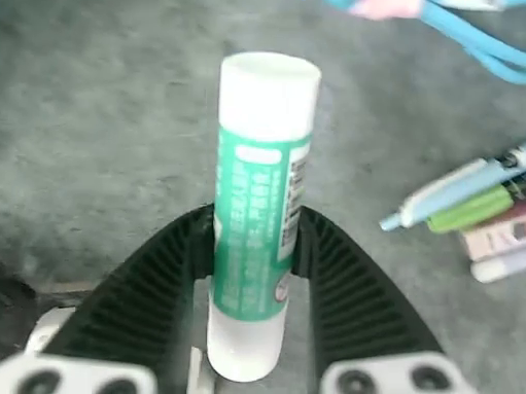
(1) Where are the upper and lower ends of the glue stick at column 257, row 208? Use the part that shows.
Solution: column 270, row 52 and column 242, row 381
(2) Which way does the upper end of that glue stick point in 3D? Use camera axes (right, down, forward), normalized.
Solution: (0.07, -0.85, -0.52)
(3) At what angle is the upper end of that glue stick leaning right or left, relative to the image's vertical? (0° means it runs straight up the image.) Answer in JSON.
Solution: {"direction": "right", "degrees": 5}
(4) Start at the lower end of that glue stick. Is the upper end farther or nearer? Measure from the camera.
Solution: nearer
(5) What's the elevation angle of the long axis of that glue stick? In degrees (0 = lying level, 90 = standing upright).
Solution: 6 degrees
